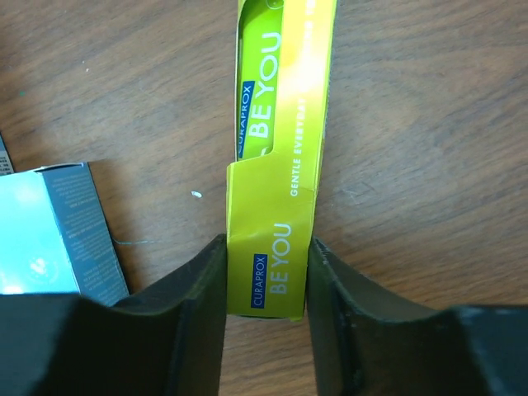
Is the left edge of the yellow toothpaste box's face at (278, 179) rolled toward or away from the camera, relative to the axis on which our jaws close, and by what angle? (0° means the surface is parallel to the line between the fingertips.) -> 3° away
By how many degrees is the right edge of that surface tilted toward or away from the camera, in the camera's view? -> 2° toward
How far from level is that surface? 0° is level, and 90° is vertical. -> 3°
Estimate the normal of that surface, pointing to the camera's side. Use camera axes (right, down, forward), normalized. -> [-0.08, 0.16, -0.98]
